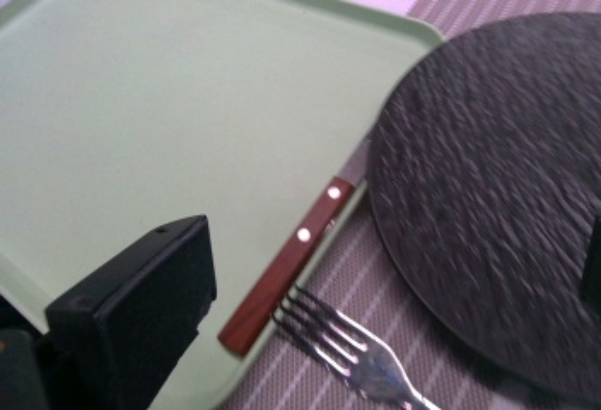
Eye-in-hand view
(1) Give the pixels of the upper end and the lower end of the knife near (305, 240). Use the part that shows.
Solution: (374, 141) and (228, 348)
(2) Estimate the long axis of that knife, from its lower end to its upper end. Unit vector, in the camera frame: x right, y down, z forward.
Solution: [0.57, -0.78, 0.28]
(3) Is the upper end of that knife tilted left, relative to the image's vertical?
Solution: nope
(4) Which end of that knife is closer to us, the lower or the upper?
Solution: lower
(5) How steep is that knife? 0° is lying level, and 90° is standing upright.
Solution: 2°
